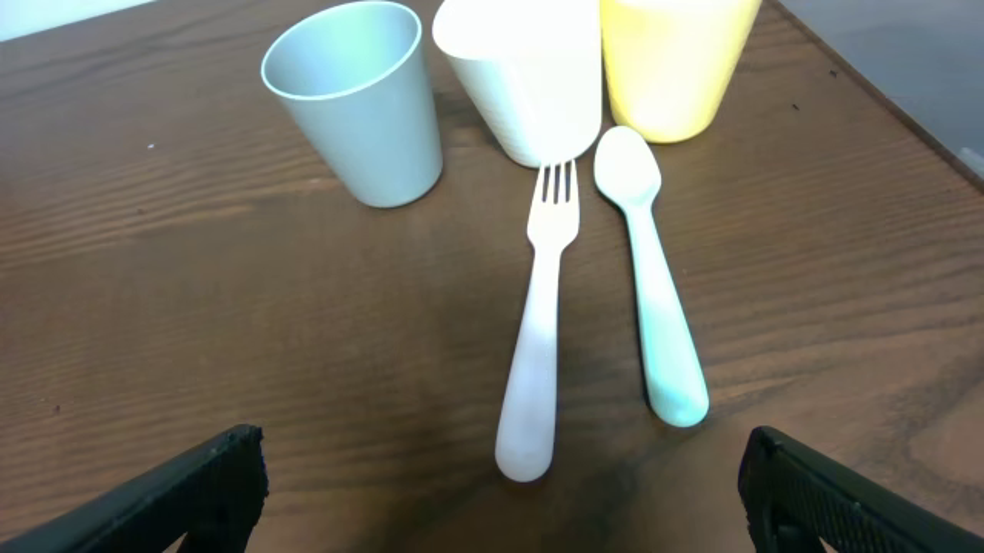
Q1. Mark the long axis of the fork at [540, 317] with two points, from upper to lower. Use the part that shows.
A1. [563, 159] and [517, 481]

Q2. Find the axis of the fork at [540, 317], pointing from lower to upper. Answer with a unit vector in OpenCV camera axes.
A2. x=0.18, y=-0.80, z=0.58

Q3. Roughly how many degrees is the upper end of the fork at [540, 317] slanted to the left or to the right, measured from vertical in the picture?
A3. to the right by 8°

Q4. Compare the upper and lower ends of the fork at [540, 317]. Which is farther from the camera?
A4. the upper end

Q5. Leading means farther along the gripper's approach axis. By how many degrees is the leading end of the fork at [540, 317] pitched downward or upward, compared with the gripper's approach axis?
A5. upward by 28°

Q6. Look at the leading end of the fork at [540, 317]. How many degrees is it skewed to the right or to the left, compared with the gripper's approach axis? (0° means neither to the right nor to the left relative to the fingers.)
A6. to the right by 11°

